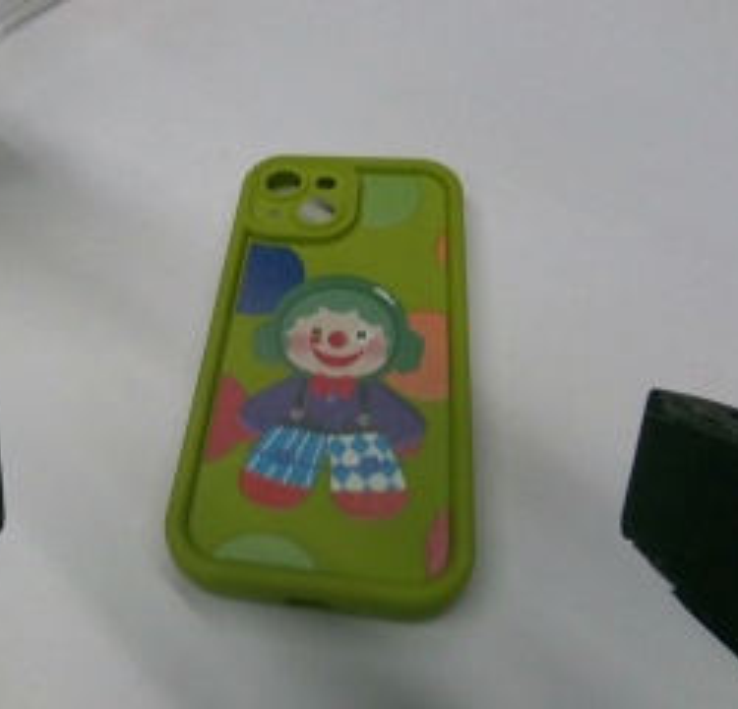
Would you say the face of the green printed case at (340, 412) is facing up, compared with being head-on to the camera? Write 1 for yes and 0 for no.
1
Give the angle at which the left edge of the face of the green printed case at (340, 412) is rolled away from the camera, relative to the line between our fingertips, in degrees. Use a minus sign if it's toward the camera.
7
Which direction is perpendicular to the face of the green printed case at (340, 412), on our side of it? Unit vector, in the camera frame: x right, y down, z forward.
[0.04, -0.55, -0.83]
